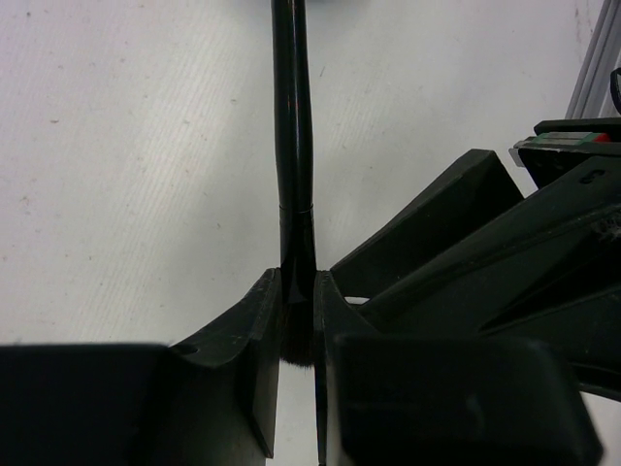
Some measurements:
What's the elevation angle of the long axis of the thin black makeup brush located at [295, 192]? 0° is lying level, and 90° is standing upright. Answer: 21 degrees.
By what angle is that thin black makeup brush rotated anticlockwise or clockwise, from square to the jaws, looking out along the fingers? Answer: 0 degrees.
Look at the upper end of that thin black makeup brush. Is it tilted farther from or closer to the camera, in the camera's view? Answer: Closer to the camera.
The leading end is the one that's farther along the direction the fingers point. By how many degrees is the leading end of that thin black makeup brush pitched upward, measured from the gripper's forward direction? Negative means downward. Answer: 66
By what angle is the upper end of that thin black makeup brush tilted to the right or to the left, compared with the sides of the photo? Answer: To the left by 2 degrees.
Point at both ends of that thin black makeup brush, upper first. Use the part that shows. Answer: [289, 0] and [301, 366]
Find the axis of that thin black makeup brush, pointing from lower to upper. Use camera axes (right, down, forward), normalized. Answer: (-0.01, -0.90, -0.44)
